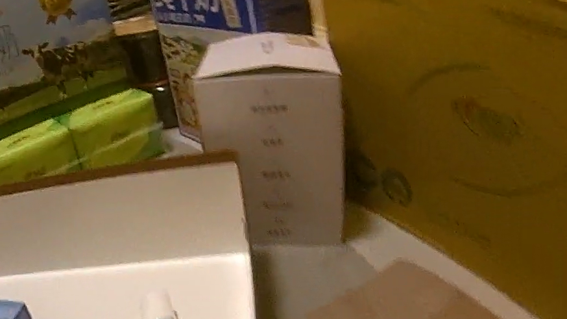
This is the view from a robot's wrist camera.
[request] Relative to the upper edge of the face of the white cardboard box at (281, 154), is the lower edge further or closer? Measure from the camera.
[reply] Further.
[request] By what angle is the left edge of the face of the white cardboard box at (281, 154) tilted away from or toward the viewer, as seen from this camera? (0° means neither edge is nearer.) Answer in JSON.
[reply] {"direction": "away", "degrees": 1}
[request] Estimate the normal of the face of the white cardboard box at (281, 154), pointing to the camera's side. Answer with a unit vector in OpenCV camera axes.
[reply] x=-0.01, y=0.45, z=-0.90
